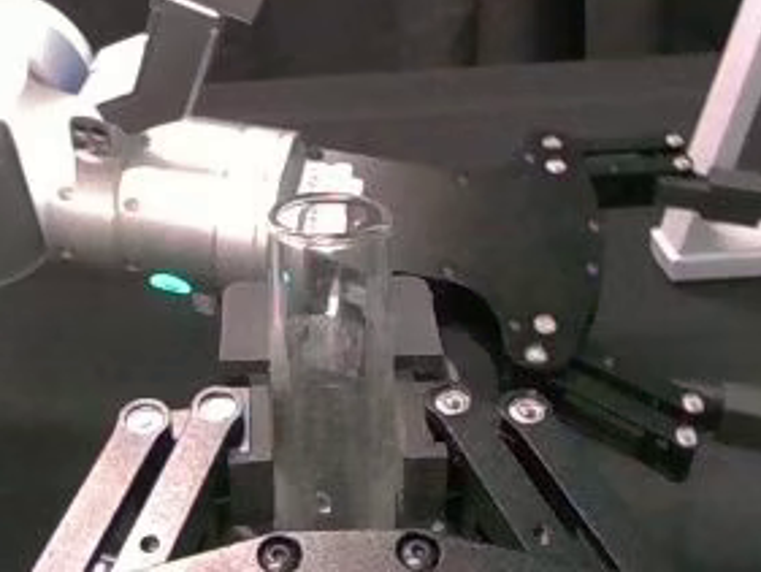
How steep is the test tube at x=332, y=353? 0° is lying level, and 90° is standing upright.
62°

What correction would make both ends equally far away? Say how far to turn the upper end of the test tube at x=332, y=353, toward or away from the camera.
turn it 12° away from the camera

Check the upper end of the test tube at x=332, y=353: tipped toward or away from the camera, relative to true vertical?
away

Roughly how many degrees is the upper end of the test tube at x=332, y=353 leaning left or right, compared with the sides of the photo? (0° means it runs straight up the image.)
3° left

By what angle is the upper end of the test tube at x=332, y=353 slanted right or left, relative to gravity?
0°

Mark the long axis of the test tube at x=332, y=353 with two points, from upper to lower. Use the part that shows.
x=324, y=193 and x=341, y=529

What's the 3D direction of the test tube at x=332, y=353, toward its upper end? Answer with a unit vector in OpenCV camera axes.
x=-0.05, y=-0.99, z=-0.14

